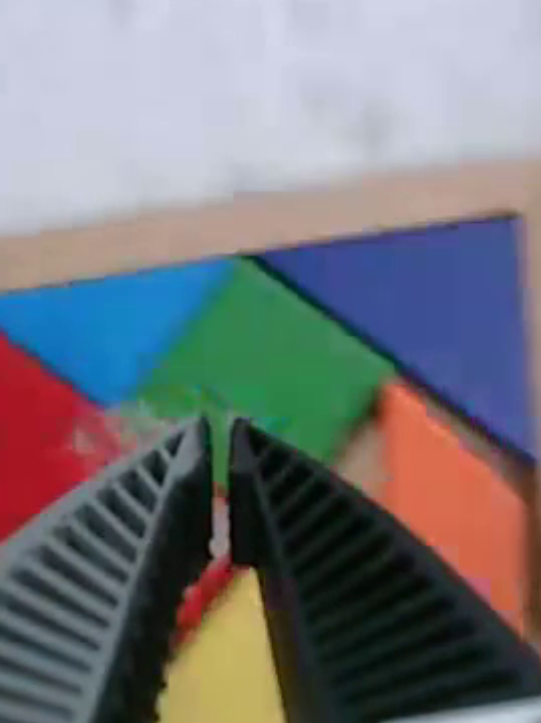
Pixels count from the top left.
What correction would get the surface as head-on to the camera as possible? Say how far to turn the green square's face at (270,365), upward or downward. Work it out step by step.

Normal (right, down, forward): [0.00, 0.07, -1.00]
Result: Turn it upward by 4°.

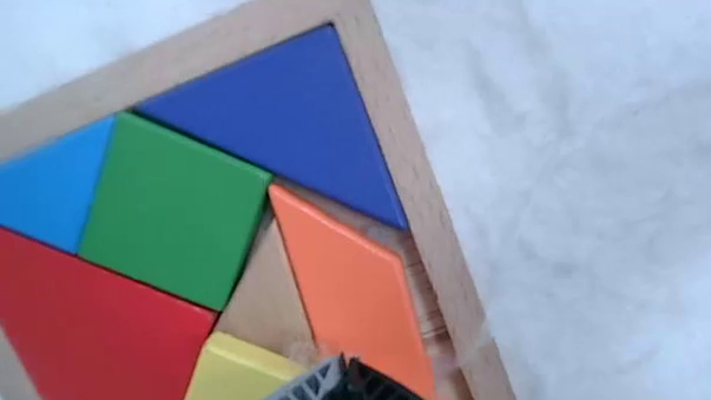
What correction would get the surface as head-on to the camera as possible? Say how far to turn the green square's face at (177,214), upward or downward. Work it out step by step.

Normal (right, down, forward): [-0.05, 0.09, -0.99]
Result: Turn it upward by 8°.

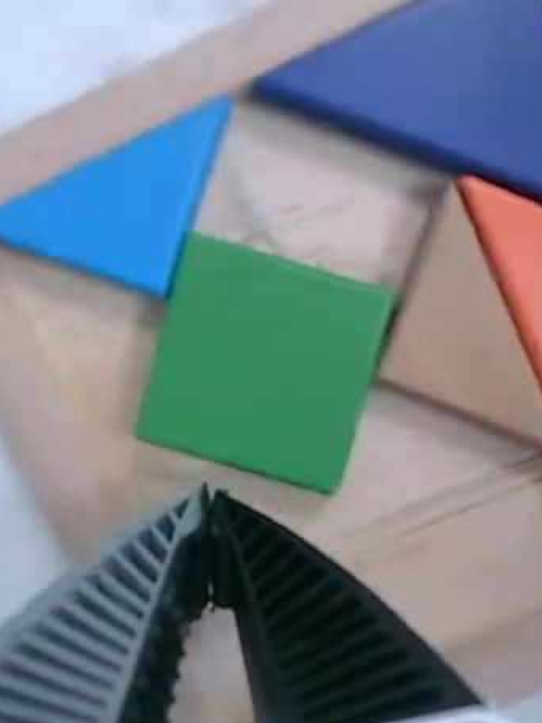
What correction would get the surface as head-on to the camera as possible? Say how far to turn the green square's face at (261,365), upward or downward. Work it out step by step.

Normal (right, down, forward): [0.00, 0.07, -1.00]
Result: Turn it upward by 4°.

